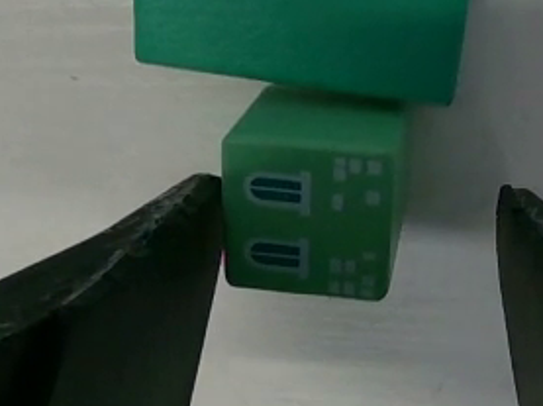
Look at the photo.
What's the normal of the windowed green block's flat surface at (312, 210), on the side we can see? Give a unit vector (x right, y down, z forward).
x=-0.22, y=0.41, z=-0.89
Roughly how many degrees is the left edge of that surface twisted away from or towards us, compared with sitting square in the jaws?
5 degrees away
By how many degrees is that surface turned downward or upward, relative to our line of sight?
25 degrees down
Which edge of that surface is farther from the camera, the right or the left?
left
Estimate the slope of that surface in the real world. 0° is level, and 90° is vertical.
2 degrees
